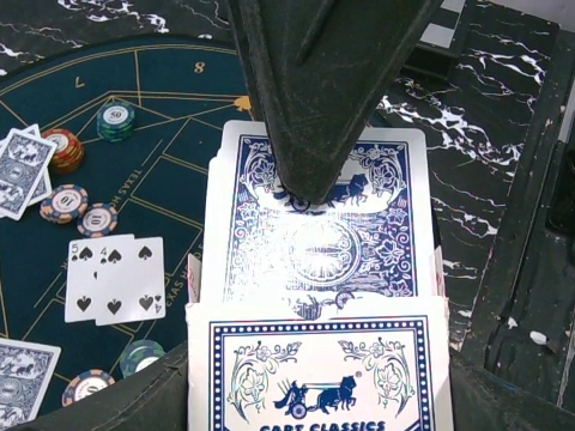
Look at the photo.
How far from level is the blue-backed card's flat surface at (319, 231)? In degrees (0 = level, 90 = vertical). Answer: 4°
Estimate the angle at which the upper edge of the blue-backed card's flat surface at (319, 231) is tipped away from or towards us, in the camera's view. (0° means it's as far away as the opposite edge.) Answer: away by 28°
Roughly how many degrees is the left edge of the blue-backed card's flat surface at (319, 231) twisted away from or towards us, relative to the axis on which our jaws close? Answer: towards by 2°
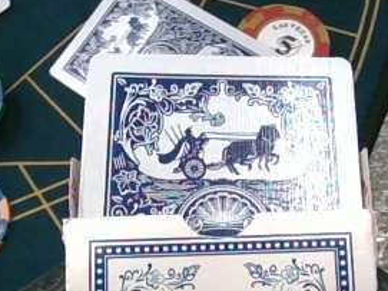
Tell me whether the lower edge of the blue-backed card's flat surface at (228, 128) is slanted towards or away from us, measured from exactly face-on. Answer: towards
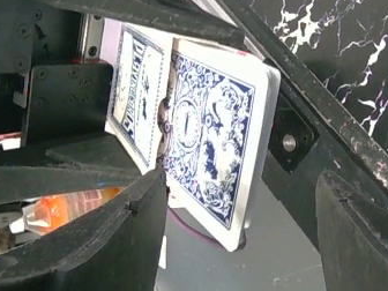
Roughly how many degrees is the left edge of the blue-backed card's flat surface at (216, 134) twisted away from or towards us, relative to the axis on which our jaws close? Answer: away by 51°
